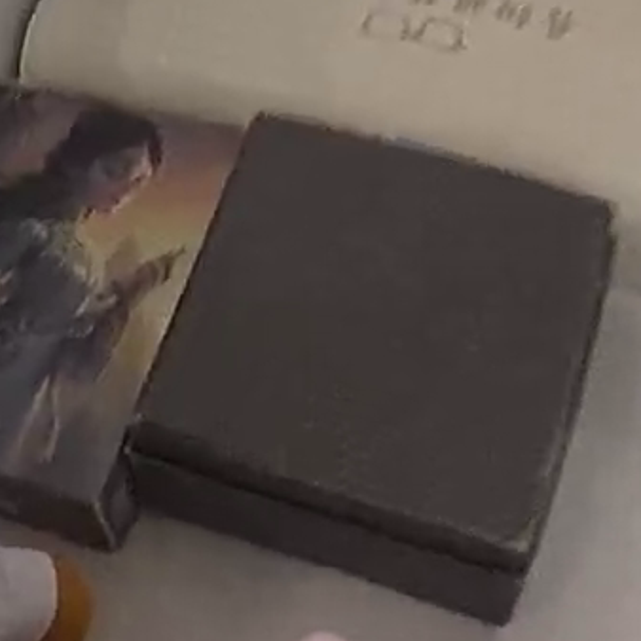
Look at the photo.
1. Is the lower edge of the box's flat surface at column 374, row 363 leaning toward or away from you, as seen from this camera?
Toward.
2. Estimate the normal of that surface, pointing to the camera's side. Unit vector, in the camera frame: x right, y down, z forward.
(-0.04, -0.51, -0.86)
